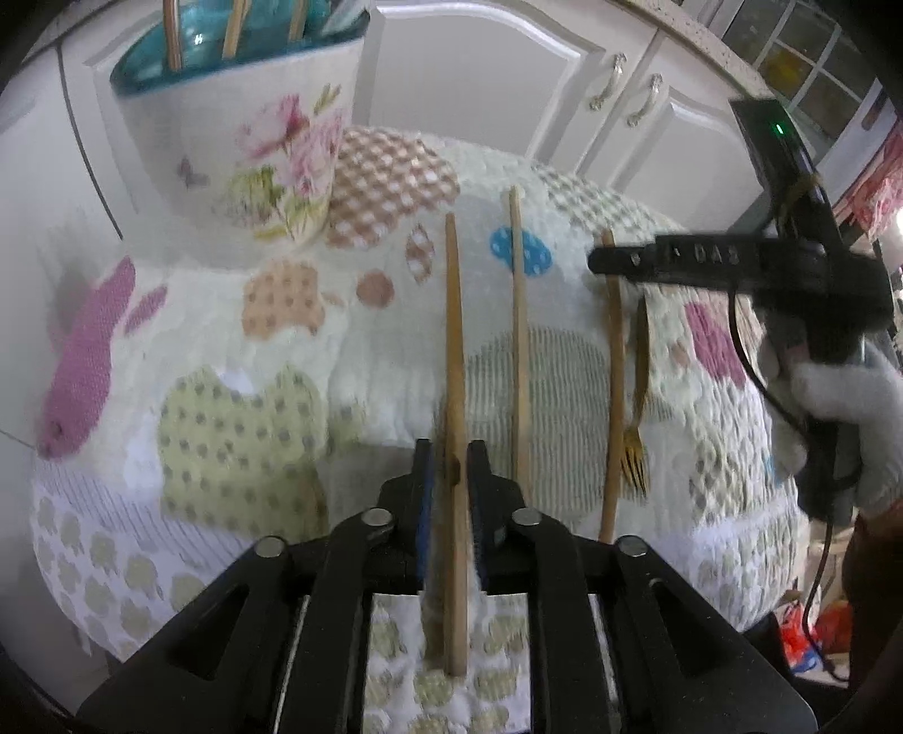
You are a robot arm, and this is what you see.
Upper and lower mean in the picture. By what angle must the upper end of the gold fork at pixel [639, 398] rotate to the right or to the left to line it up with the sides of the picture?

turn it 5° to the left

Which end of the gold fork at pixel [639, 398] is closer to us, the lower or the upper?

the lower end

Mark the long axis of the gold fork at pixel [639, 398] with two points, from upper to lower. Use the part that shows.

[642, 295] and [625, 500]

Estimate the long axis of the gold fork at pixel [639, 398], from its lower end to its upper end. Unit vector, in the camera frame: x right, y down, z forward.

x=0.35, y=-0.81, z=0.48

